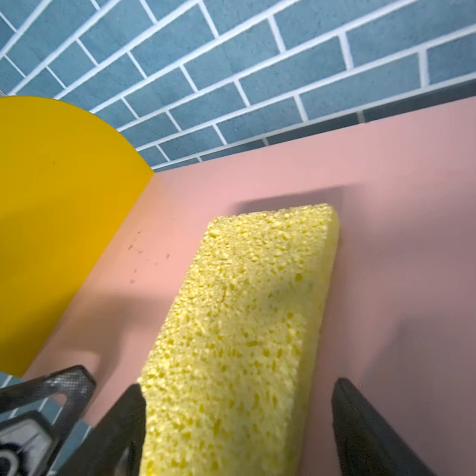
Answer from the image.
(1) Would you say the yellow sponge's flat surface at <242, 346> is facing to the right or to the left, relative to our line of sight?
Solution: To the left
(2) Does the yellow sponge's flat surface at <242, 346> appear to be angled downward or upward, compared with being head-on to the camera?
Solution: Upward
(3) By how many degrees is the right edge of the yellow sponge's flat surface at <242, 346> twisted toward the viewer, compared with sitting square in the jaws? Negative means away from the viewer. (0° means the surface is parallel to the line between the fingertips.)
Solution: 27
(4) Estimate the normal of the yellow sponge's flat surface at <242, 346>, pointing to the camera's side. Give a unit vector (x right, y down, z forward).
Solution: x=-0.44, y=-0.61, z=-0.66
